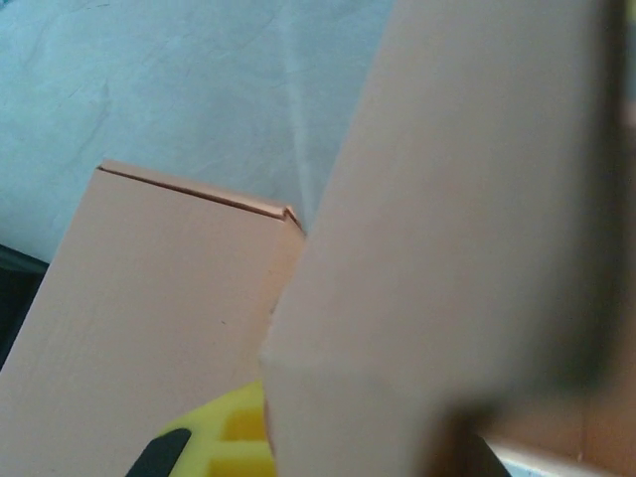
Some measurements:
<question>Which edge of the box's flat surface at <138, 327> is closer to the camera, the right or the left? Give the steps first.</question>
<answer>Normal (right, down, forward): x=-0.12, y=-0.25, z=-0.96
Result: Right</answer>
